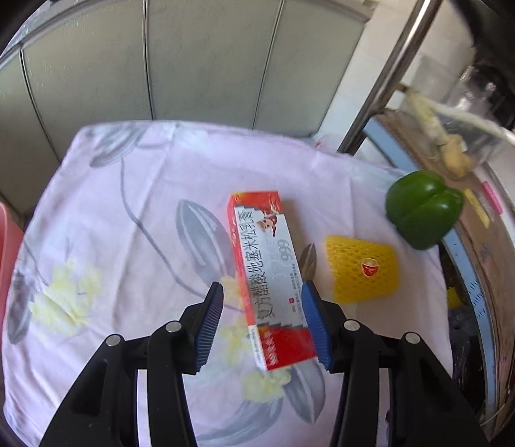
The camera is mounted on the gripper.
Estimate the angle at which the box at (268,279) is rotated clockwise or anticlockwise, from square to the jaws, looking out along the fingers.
Anticlockwise by 12 degrees

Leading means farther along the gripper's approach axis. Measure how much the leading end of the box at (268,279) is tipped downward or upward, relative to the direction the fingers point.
Up by 51 degrees

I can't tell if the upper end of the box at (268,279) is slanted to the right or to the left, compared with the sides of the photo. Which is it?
Left

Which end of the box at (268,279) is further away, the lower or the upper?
Upper

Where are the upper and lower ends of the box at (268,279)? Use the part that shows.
(252,190) and (284,367)

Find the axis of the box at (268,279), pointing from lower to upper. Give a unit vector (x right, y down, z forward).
(-0.15, -0.88, 0.45)

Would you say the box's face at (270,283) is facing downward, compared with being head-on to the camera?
No

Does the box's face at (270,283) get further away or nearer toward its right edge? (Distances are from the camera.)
Further away

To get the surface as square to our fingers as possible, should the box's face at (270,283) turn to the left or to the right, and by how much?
Turn it left by 15 degrees

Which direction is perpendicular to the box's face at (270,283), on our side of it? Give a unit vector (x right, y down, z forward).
(0.18, -0.47, -0.86)

